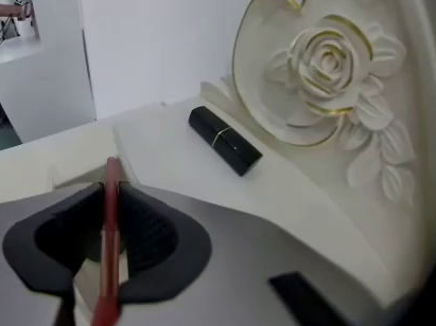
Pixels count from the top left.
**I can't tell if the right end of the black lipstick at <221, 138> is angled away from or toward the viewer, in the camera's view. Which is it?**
Toward.

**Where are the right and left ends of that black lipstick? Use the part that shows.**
<252, 166> and <190, 112>

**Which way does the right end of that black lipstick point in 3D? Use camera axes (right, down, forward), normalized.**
x=0.68, y=0.70, z=-0.22

